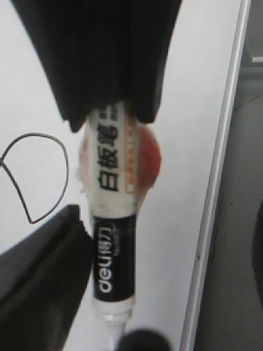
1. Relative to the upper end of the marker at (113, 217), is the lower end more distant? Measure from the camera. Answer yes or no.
yes
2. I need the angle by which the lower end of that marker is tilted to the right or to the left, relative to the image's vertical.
0 degrees
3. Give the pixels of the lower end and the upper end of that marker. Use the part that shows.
(113, 349) and (112, 101)
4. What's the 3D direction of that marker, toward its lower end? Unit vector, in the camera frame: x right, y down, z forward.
x=0.01, y=0.97, z=0.22
